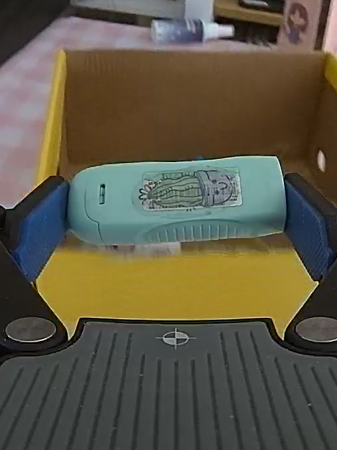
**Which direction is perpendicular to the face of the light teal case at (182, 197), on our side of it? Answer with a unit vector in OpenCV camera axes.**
[-0.10, -0.41, -0.91]

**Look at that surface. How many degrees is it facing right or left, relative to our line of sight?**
5° left

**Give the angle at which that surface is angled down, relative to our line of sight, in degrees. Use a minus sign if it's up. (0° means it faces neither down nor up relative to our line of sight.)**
-27

